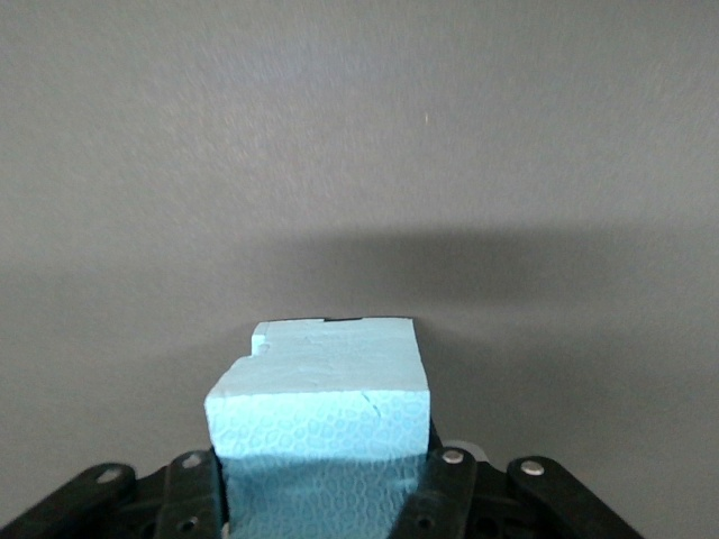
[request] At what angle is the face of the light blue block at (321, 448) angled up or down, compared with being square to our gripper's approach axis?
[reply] down by 8°
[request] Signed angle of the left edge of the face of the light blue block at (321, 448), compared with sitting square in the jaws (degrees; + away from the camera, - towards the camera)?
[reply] -1
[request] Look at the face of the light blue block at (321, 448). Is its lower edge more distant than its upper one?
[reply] yes
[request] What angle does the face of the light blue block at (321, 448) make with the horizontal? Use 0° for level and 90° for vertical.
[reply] 4°
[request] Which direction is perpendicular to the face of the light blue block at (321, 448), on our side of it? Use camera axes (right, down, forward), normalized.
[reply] [0.01, 0.21, -0.98]
